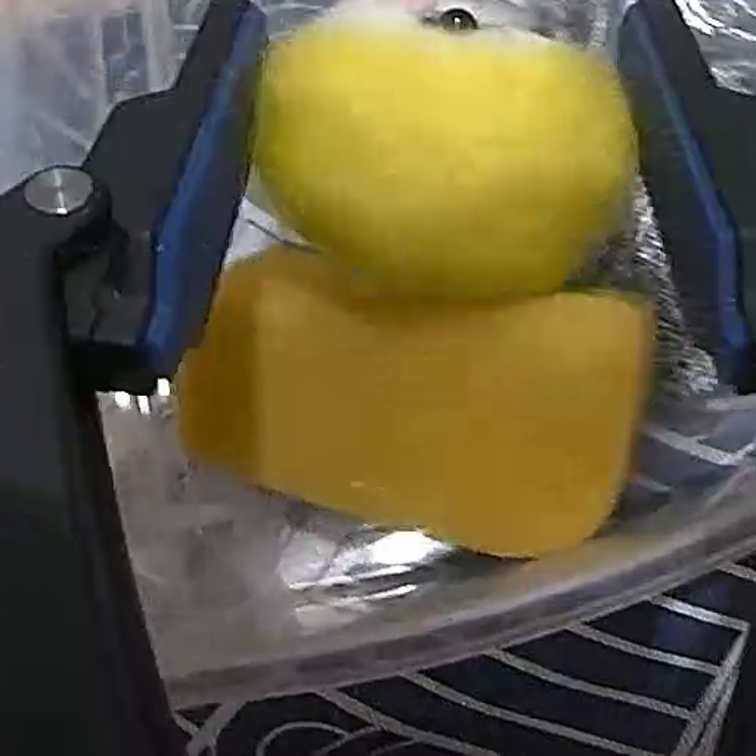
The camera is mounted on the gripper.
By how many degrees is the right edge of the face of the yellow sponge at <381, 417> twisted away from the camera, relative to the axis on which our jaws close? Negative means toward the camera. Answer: -20
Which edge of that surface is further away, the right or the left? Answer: left
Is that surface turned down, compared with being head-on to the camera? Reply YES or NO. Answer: YES
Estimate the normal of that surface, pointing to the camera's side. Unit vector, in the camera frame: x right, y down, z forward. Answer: [-0.40, 0.23, -0.89]
